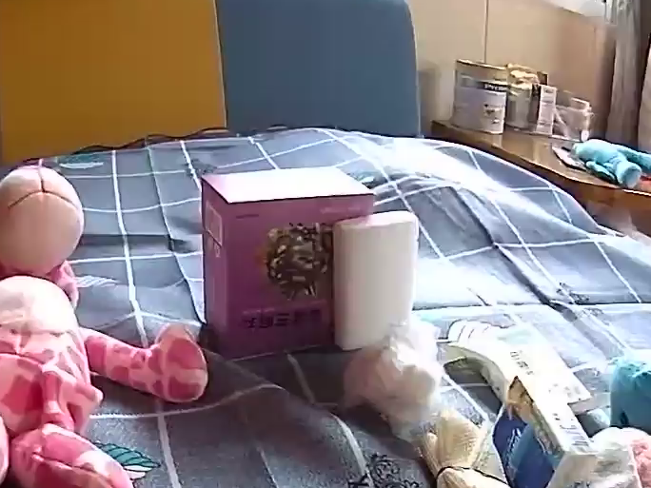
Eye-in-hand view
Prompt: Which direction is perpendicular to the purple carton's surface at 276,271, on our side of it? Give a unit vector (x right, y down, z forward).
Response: x=0.40, y=0.38, z=-0.83

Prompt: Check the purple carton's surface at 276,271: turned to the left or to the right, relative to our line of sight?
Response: to the right

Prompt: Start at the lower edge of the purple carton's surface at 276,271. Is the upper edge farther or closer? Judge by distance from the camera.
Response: closer

